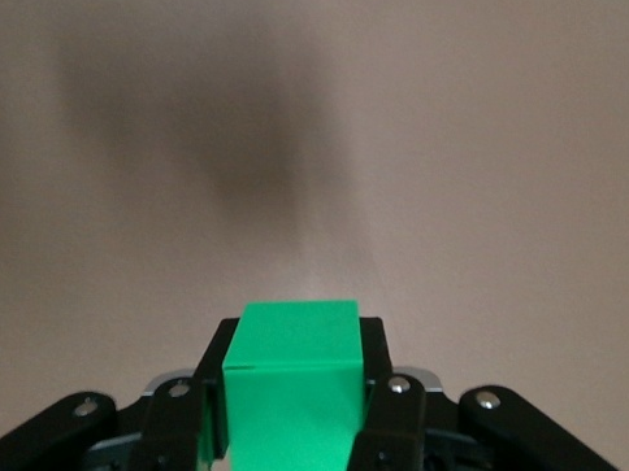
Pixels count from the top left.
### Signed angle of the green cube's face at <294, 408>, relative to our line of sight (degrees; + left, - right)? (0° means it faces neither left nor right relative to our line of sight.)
4

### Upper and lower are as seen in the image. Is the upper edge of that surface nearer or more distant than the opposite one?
Nearer

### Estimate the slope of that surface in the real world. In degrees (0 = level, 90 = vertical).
10 degrees

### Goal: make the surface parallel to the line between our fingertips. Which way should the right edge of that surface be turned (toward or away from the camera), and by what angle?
0 degrees

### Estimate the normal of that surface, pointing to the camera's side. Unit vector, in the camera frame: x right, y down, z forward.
x=-0.03, y=0.26, z=-0.97

